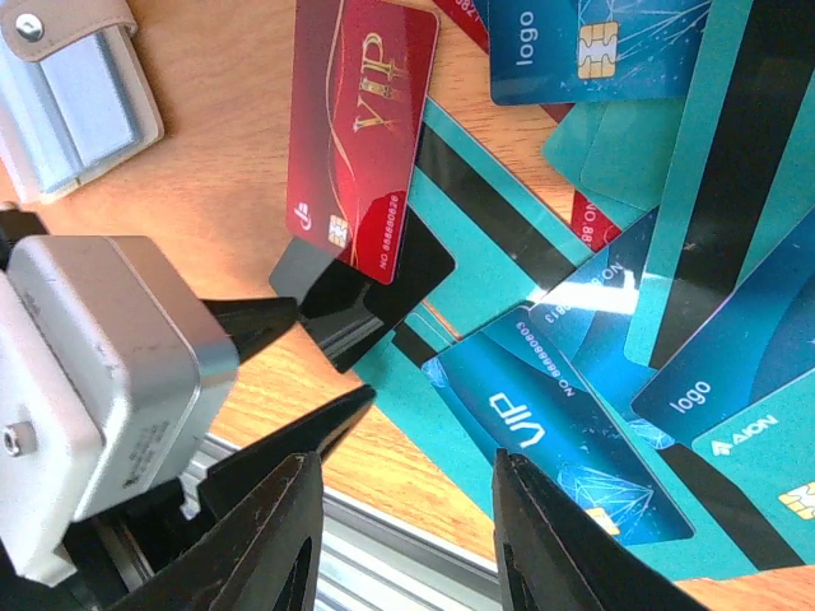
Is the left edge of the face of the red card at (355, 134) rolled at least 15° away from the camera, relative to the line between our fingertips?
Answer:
Yes.
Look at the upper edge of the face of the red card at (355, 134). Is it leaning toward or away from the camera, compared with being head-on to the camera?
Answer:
Toward the camera.
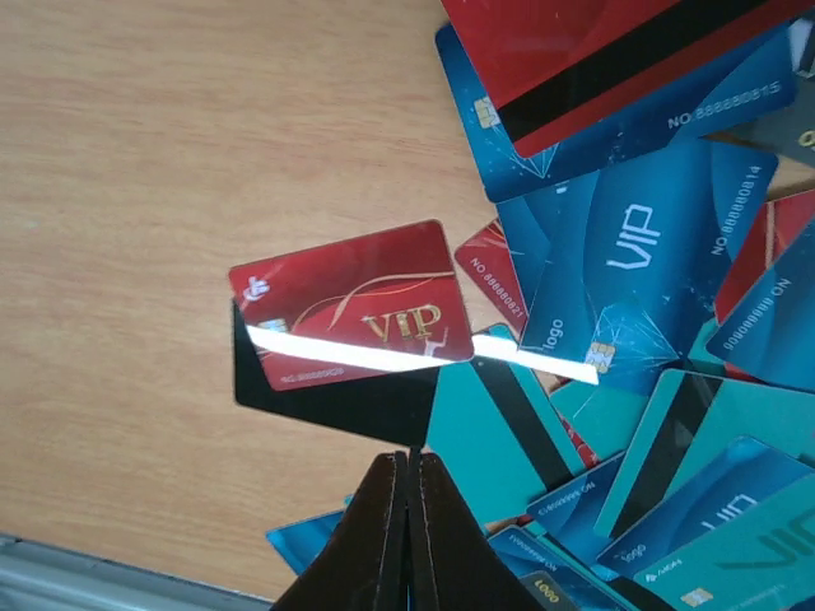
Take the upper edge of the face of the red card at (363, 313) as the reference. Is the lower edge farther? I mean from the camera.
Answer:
Yes.
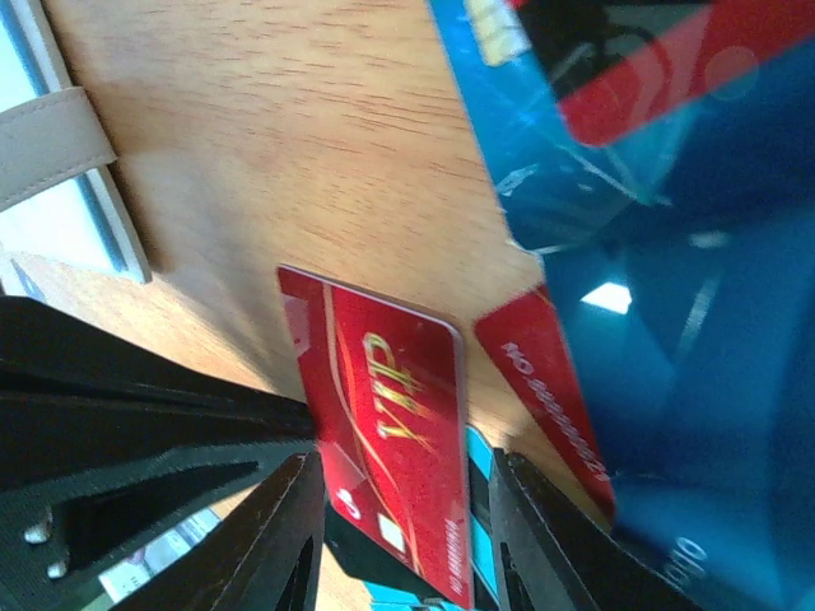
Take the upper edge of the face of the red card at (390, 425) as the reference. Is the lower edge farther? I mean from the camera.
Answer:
Yes.
